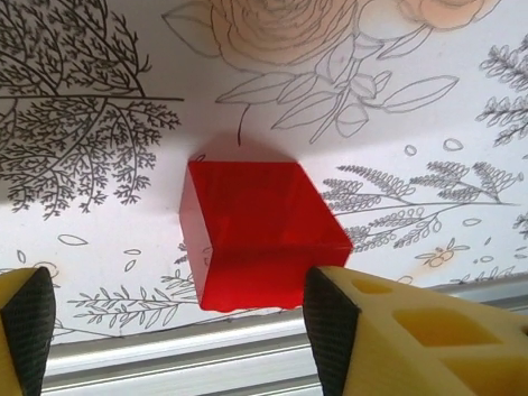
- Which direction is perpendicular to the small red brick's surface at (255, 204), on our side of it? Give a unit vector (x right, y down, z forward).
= [0.23, -0.72, -0.66]
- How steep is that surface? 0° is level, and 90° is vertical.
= 85 degrees
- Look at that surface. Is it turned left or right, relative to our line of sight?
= right
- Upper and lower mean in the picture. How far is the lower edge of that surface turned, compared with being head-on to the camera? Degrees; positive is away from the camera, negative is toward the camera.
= -46
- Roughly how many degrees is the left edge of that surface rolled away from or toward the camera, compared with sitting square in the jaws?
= toward by 7 degrees
